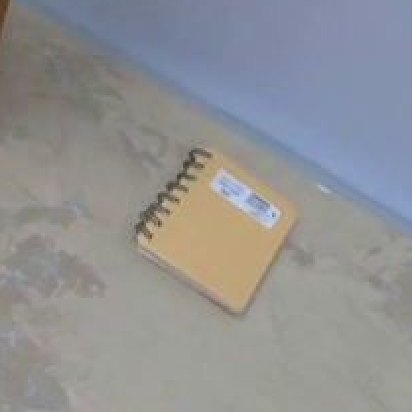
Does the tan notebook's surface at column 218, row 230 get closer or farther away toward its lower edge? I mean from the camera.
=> Closer
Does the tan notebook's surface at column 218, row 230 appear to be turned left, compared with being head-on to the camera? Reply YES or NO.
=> NO
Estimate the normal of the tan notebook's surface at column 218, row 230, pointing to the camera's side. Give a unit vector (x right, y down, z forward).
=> (0.42, -0.55, -0.72)
